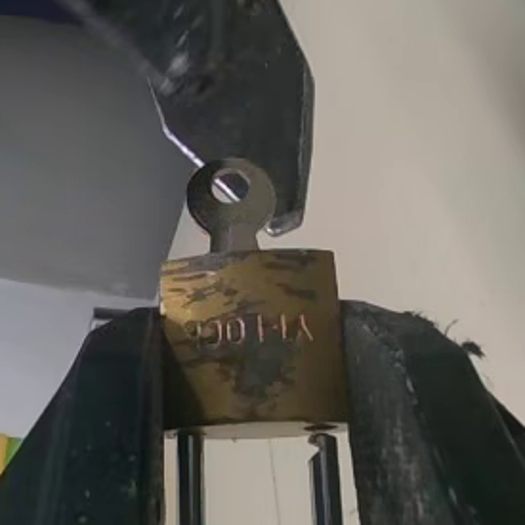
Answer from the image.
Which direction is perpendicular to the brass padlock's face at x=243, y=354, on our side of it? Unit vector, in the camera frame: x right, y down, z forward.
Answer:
(-0.16, -0.35, -0.92)
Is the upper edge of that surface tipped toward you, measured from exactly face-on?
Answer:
no
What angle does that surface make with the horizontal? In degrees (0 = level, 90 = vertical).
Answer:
63°
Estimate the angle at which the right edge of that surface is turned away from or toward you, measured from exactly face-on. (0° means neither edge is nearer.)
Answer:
toward me by 11°
